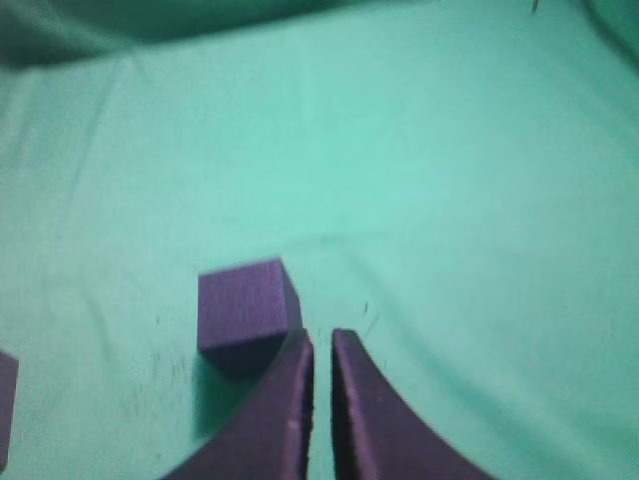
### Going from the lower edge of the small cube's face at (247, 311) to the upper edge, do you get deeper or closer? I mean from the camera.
Deeper

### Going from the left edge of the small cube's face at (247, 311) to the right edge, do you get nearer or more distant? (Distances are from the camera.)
Nearer

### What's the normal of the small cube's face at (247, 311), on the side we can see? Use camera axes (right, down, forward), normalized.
x=-0.19, y=-0.61, z=-0.77

